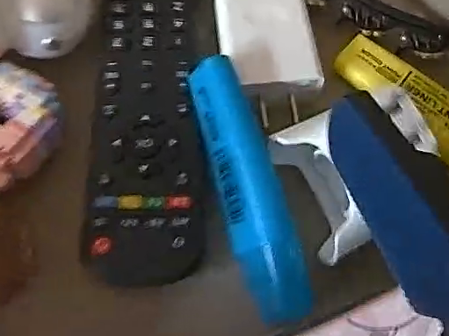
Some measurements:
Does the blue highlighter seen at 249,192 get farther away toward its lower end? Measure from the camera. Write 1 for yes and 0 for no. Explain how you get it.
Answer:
Ends: lower 286,326; upper 208,56
Axis, upper to lower (right, down, forward): x=0.27, y=0.93, z=-0.25
Result: 0
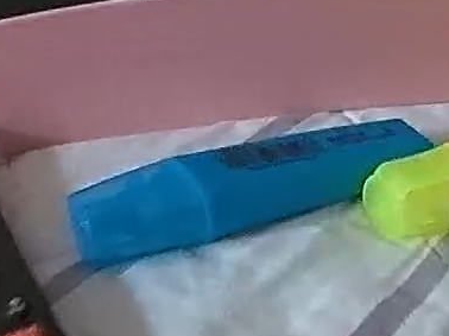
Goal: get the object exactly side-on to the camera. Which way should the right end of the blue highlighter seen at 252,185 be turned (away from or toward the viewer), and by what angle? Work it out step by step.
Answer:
Ends: right 429,136; left 75,240
Axis, left to right (right, down, forward): x=0.88, y=-0.25, z=0.40
Result: Turn it 27° toward the viewer.
